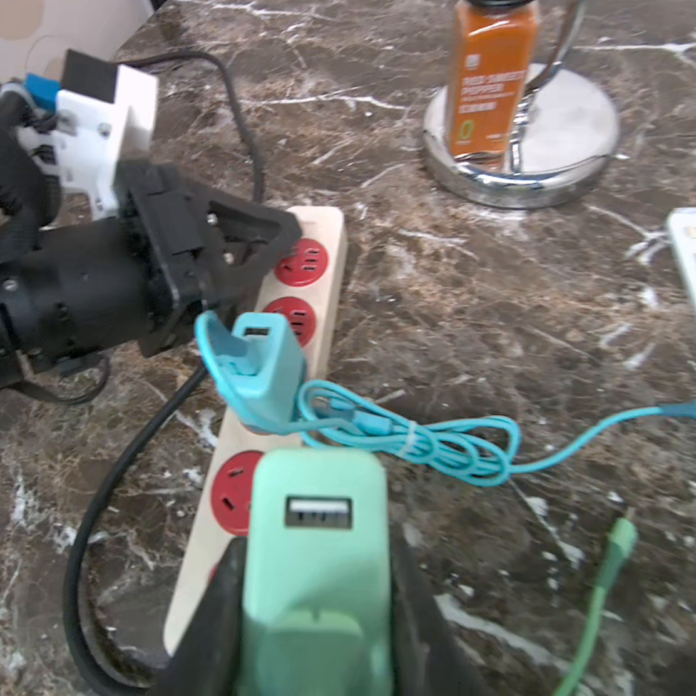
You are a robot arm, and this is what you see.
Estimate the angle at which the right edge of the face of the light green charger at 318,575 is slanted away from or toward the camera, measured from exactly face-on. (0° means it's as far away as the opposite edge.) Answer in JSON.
{"direction": "away", "degrees": 1}
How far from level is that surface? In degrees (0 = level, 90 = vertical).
16 degrees
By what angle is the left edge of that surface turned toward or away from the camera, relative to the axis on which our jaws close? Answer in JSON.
{"direction": "none", "degrees": 0}
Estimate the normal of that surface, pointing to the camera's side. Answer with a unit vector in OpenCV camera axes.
(0.08, -0.28, -0.96)
